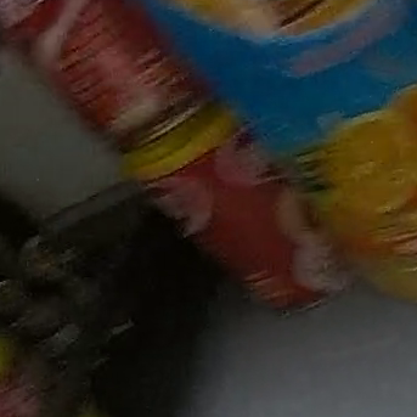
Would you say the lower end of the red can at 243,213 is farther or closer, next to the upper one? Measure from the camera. farther
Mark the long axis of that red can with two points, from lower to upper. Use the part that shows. 324,303 and 159,125
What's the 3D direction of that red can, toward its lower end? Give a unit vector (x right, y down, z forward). (0.62, 0.67, 0.41)
